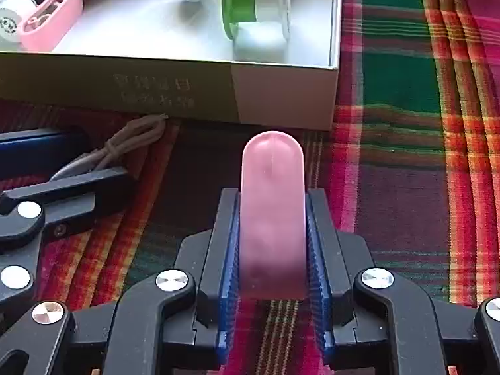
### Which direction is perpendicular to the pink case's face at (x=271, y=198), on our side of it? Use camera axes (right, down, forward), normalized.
[-0.12, -0.35, -0.93]

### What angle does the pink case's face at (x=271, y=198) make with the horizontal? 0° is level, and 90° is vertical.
8°.

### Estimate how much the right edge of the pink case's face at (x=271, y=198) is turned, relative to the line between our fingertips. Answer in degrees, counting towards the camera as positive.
5

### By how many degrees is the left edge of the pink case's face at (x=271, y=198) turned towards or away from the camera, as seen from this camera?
4° away from the camera.

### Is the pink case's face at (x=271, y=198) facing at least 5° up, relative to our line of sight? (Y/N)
Y

